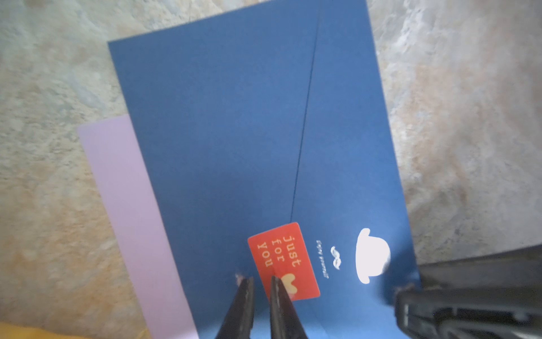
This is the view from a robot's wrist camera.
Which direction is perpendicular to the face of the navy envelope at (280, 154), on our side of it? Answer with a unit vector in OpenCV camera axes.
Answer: x=0.10, y=0.06, z=-0.99
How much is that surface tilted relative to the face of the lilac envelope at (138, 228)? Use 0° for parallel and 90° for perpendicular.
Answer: 1 degree
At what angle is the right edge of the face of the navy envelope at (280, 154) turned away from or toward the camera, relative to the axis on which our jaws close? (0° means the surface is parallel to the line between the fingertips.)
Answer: away from the camera by 4 degrees
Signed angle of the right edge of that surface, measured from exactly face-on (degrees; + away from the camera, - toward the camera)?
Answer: 9
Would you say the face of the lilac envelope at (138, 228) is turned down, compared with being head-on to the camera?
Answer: yes
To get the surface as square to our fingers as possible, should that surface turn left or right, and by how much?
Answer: turn it left by 4 degrees
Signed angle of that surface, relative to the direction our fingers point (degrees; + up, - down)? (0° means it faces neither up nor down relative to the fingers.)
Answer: 20
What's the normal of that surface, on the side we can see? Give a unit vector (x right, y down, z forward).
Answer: x=0.10, y=0.08, z=-0.99
